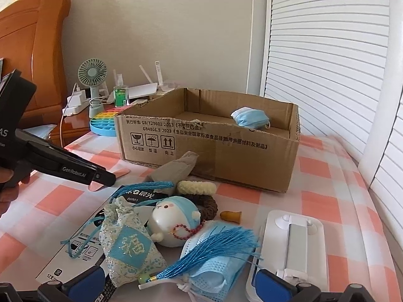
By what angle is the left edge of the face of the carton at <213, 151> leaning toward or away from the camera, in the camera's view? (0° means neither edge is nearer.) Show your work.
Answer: Normal (right, down, forward): (-0.33, 0.41, -0.85)
Result: away by 18°
